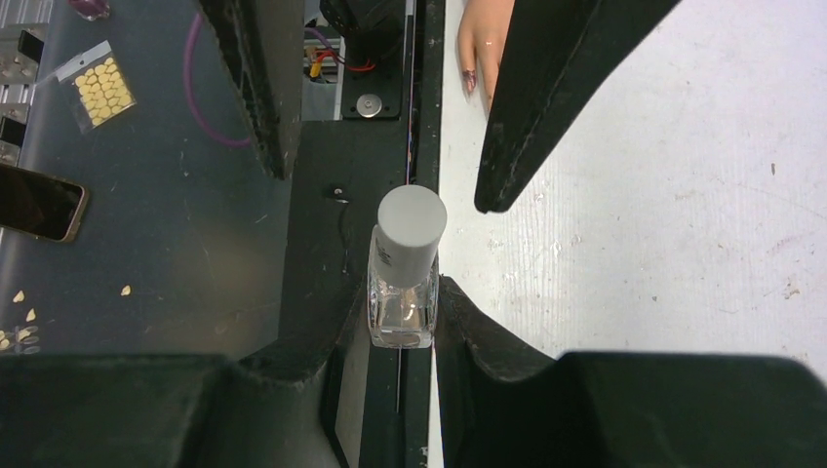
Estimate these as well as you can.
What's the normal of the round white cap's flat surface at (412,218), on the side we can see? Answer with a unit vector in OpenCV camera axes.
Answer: (0.04, -0.29, -0.96)
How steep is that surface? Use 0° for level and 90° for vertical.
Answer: 11°
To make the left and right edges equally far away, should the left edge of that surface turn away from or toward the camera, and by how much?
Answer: Turn it 2° away from the camera
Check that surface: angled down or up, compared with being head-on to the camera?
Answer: Up
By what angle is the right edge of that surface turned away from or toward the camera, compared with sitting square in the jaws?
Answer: 2° away
